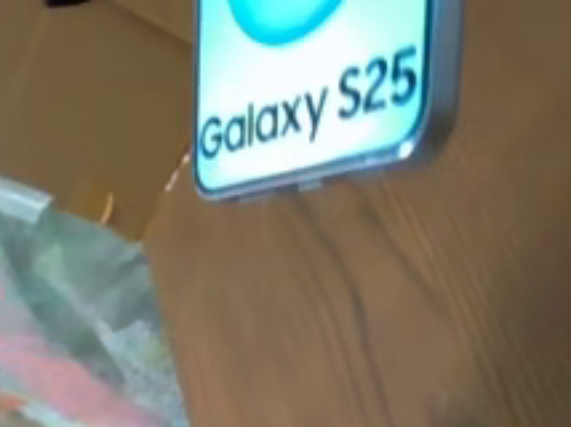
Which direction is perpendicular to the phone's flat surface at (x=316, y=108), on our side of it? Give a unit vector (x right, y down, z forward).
x=-0.75, y=-0.14, z=-0.65

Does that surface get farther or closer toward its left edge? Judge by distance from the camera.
farther

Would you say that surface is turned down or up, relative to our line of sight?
up

